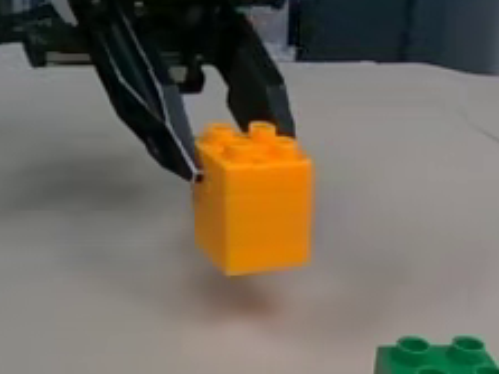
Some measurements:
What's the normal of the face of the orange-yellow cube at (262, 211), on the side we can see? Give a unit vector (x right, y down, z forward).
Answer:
(0.34, 0.34, -0.88)
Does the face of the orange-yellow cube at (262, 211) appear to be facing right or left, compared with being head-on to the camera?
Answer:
right
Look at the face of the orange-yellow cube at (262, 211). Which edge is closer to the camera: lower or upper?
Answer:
the upper edge
